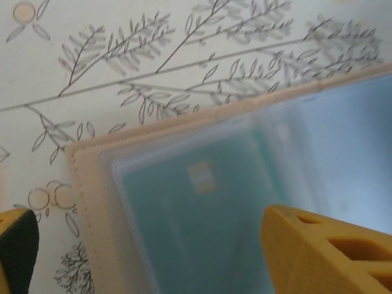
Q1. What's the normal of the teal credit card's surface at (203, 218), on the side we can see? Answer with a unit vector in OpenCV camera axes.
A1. x=0.14, y=-0.03, z=-0.99

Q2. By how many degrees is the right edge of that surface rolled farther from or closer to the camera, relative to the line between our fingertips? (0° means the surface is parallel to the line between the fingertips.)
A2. Closer to the camera by 1 degree.

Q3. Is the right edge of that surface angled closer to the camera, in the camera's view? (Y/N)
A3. N

